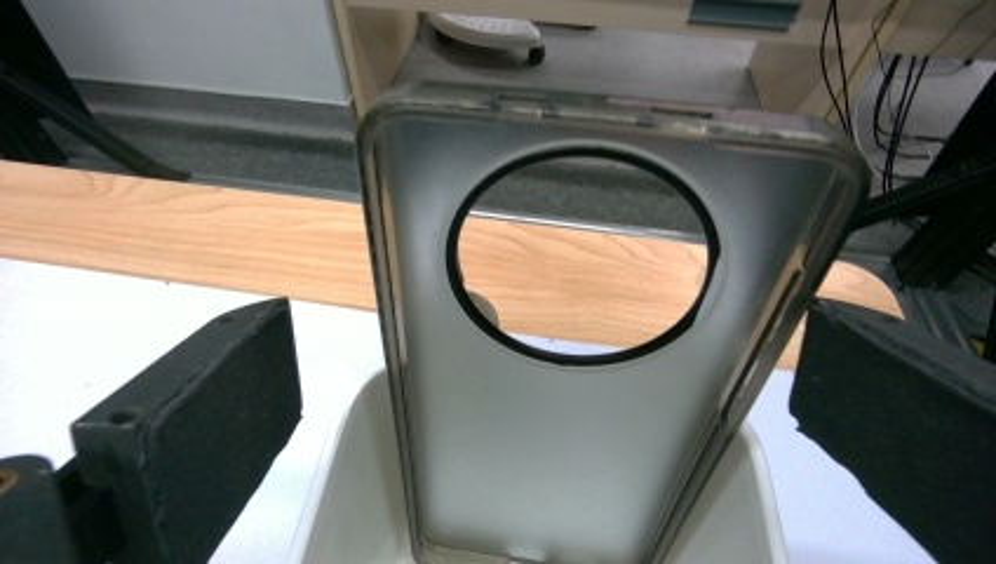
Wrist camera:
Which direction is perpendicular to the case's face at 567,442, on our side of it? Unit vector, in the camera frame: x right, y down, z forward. (-0.13, 0.61, -0.78)
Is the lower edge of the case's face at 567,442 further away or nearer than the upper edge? further away
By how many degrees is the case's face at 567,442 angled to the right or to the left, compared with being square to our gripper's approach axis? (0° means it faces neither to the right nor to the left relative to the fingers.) 8° to the left
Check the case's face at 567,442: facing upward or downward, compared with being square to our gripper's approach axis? downward
